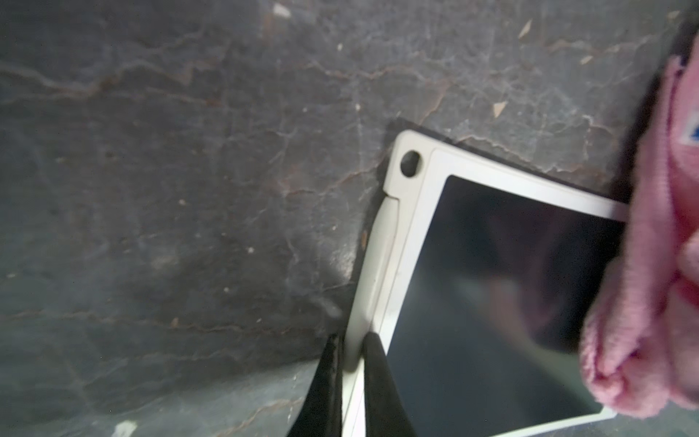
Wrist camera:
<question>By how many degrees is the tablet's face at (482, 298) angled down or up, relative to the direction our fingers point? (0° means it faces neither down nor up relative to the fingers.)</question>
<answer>up by 10°</answer>
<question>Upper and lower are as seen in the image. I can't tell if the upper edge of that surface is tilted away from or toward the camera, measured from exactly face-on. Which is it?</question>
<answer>toward</answer>
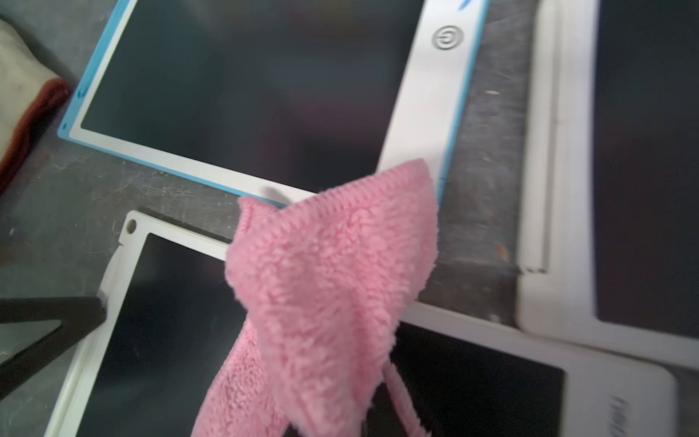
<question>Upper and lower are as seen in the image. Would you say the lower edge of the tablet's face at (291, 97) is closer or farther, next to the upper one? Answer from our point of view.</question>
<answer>closer</answer>
